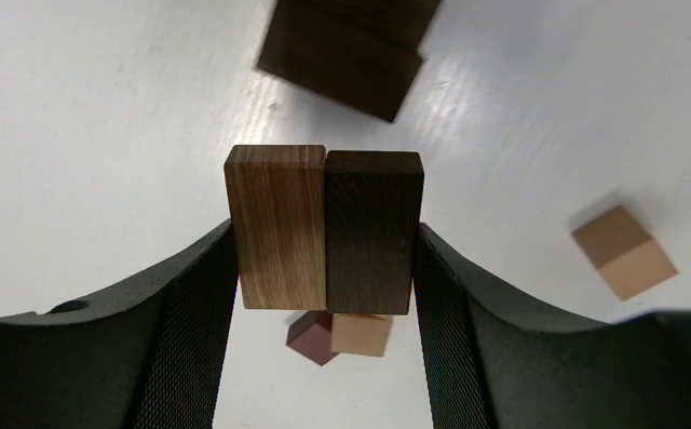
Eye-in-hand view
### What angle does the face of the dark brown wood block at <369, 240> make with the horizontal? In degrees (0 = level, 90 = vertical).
1 degree.

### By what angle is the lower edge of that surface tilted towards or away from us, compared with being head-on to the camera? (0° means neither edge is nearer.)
Away from us by 38 degrees.

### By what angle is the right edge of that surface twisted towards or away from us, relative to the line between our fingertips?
0 degrees.

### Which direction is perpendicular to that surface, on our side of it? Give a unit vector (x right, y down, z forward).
[-0.01, 0.56, -0.83]

